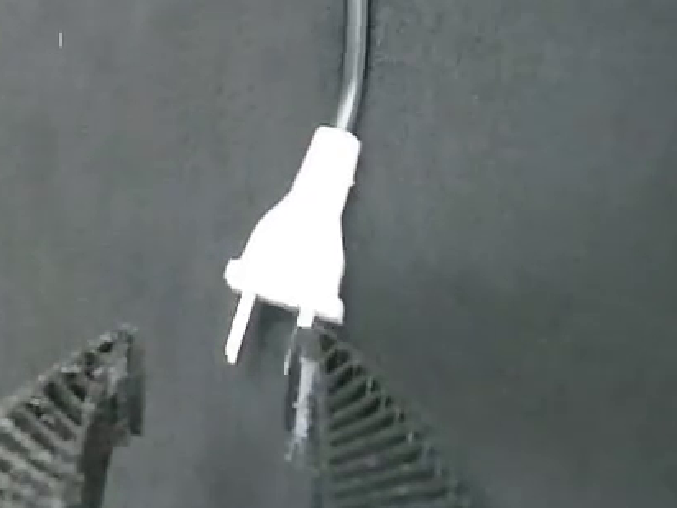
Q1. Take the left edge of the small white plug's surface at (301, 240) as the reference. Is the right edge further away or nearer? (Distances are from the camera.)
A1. further away

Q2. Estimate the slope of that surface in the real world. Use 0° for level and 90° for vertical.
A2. 7 degrees

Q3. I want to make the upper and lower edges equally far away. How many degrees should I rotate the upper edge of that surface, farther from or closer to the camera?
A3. turn it 2 degrees closer to the camera

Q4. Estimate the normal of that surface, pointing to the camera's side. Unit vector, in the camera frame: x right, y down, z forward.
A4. (0.21, -0.02, -0.98)

